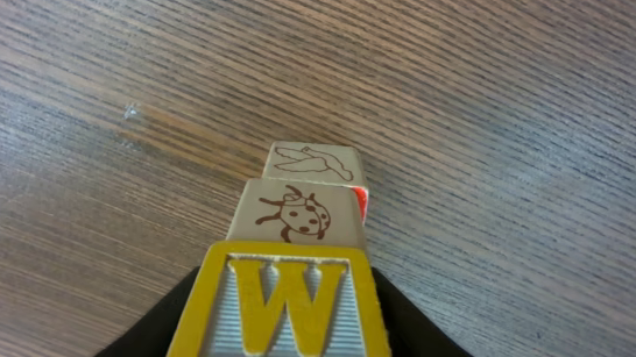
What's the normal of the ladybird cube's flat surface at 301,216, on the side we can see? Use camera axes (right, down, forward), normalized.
(0.07, -0.86, -0.50)
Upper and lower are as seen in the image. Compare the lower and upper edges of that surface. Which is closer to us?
lower
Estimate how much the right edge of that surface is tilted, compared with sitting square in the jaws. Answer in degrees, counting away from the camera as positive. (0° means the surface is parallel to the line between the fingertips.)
2
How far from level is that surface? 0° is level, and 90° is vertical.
86 degrees
